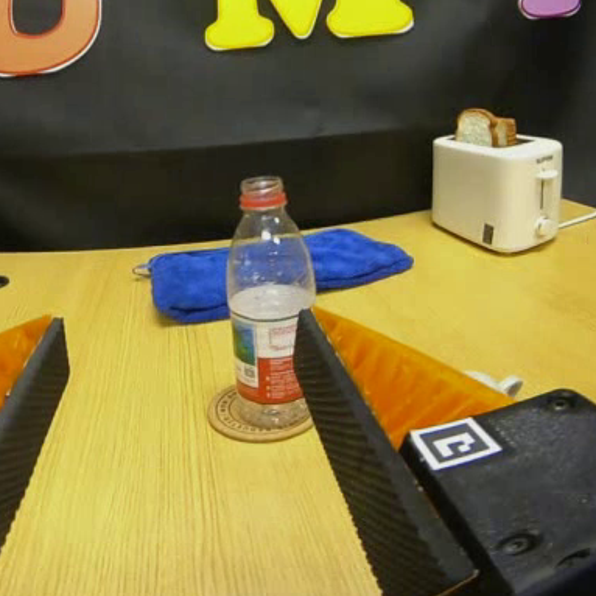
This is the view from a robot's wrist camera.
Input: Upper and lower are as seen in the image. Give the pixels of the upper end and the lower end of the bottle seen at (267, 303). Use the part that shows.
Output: (265, 176) and (264, 429)
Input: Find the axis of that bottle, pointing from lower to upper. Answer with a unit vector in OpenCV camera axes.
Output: [0.00, -0.93, -0.38]
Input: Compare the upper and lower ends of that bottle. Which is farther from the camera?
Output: Lower.
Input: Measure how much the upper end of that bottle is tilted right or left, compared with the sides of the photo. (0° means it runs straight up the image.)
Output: 0 degrees.
